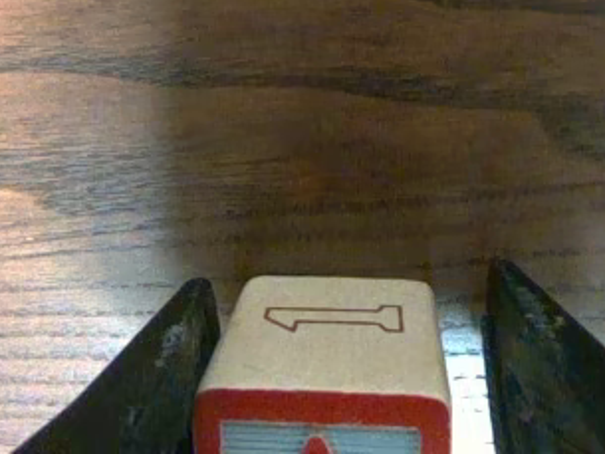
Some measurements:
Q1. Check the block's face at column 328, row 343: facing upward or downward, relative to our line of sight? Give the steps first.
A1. Normal (right, down, forward): [0.00, -0.90, -0.44]
Result: upward

